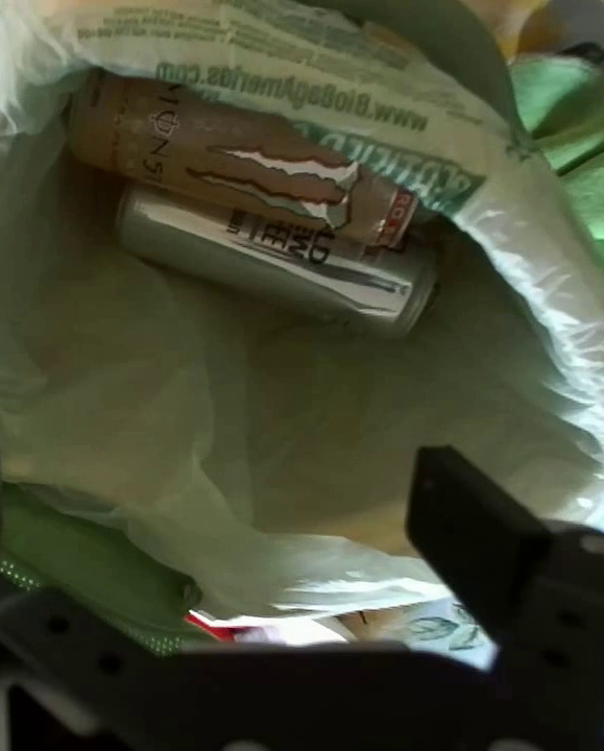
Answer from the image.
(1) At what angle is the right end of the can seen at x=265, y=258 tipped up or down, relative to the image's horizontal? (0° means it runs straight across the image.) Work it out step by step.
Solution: Ends: right x=426, y=306; left x=117, y=213
Result: 17 degrees down
